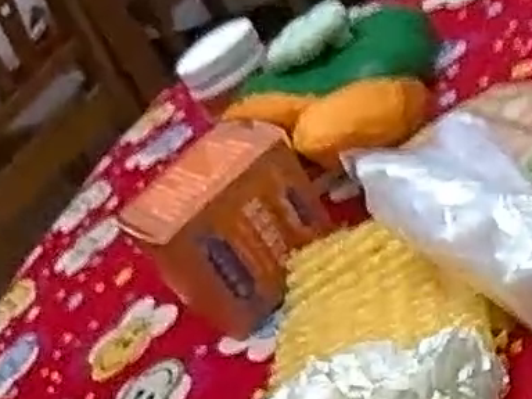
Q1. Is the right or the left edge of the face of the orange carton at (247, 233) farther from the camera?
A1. right

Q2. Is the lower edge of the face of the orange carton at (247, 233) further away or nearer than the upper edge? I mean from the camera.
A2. further away

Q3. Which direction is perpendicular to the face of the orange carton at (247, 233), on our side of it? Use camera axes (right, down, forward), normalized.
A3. (0.44, 0.14, -0.88)

